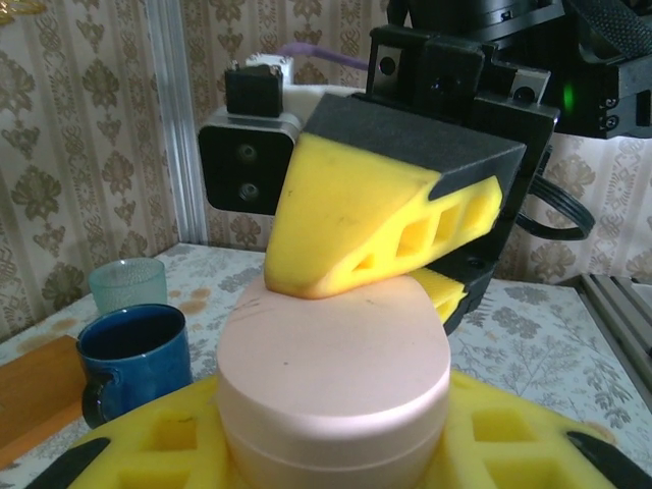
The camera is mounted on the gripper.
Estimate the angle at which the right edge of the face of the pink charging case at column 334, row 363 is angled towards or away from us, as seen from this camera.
3° away from us
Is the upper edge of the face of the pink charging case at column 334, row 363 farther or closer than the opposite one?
farther
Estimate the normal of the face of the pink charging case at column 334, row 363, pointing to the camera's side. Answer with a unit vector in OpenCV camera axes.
(0.02, -0.90, -0.43)
